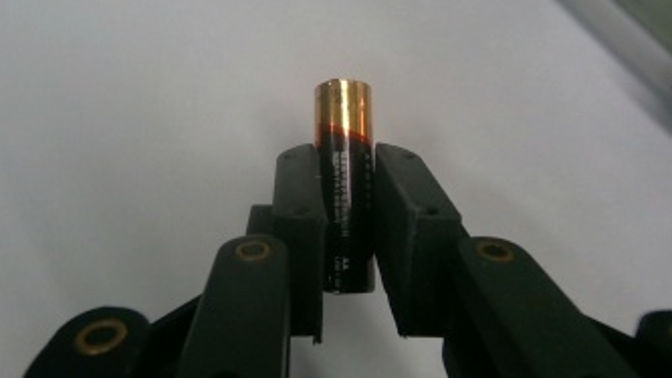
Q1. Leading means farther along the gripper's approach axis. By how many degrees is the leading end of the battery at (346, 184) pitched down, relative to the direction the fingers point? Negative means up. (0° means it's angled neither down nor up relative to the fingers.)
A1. -62

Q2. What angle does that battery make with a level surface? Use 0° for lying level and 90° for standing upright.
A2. 6°

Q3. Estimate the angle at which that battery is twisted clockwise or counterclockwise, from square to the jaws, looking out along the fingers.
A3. 2° counterclockwise

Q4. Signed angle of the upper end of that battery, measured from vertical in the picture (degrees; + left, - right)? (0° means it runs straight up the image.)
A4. 2

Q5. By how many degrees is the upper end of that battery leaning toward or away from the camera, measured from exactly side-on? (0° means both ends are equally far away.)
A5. 7° away

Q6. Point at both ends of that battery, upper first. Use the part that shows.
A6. (341, 79) and (350, 292)

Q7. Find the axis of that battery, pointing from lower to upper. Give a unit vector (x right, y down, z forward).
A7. (-0.03, -0.99, 0.11)

